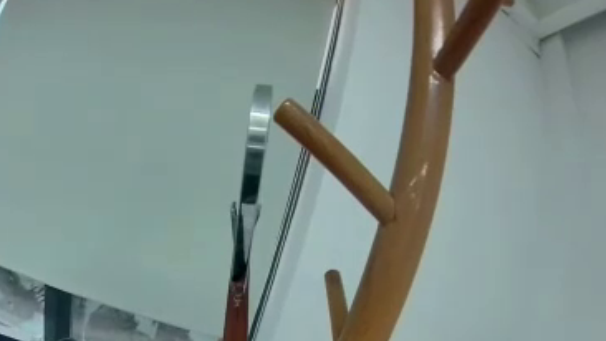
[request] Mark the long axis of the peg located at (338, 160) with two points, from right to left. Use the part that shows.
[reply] (393, 218) and (279, 106)
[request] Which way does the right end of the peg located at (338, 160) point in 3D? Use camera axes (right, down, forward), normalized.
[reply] [0.73, 0.68, 0.01]
